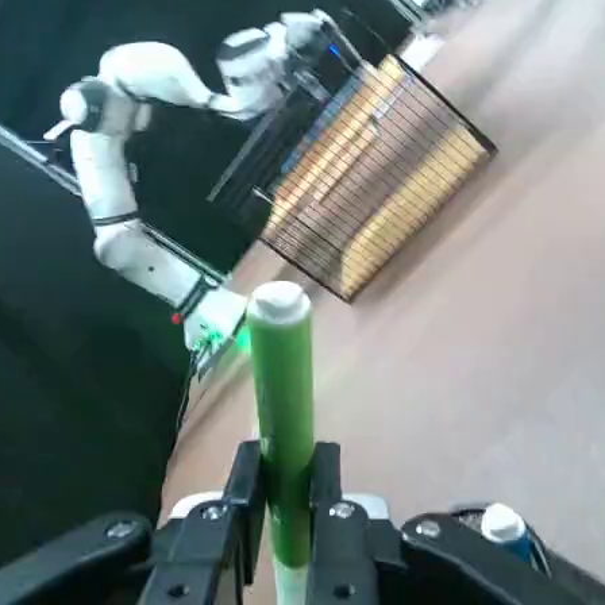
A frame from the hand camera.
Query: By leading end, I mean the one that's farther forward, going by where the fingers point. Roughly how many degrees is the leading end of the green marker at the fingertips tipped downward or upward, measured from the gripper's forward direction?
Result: 72° down
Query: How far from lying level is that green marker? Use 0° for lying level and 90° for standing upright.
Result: 40°
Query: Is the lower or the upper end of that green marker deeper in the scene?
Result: Lower
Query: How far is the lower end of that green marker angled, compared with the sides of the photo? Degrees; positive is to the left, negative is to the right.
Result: -3
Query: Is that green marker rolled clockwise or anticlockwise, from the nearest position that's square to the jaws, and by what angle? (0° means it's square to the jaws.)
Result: 0°
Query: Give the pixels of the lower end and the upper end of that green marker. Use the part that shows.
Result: (294,603) and (276,281)
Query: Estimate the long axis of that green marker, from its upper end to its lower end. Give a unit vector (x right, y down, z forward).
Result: x=0.03, y=0.89, z=0.45
